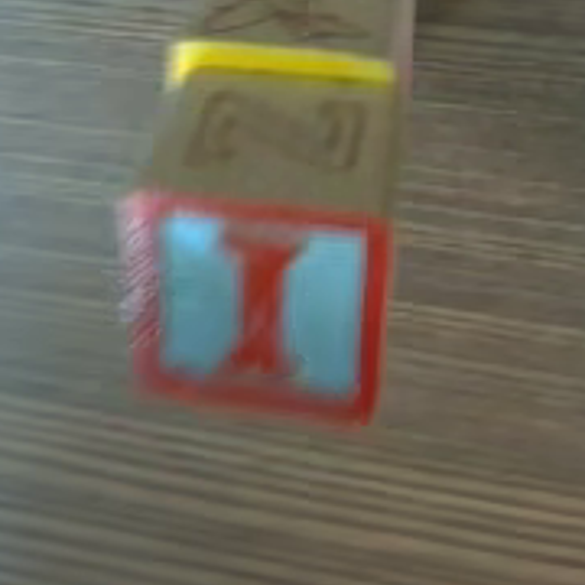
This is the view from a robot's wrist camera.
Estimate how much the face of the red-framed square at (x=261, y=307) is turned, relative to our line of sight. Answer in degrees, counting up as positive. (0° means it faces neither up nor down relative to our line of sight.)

-34

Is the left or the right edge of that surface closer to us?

right

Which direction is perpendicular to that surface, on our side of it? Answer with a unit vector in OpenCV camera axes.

(-0.15, 0.54, -0.83)

